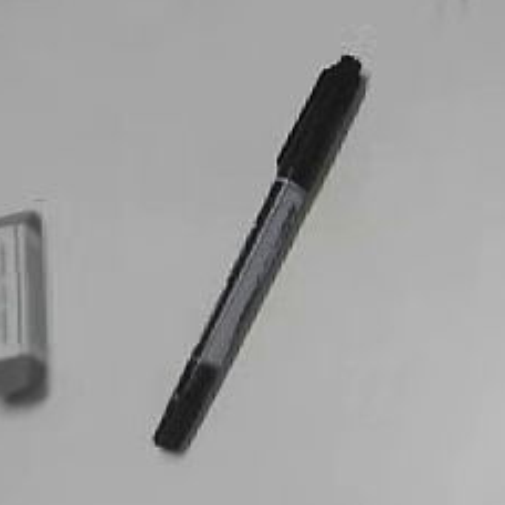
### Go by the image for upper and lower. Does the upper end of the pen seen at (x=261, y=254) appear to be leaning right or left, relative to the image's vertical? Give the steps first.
Ends: upper (x=353, y=58); lower (x=168, y=450)
Result: right

